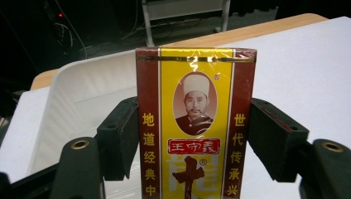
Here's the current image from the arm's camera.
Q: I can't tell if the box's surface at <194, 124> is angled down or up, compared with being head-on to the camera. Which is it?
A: down
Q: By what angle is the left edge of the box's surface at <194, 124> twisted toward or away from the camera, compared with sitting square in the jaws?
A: 0 degrees
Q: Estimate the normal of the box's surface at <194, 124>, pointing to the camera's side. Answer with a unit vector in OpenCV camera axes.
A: x=0.00, y=0.18, z=-0.98
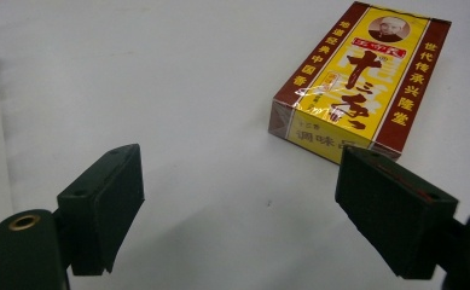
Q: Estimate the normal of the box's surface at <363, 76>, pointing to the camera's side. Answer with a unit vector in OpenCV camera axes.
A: x=0.01, y=-0.60, z=-0.80
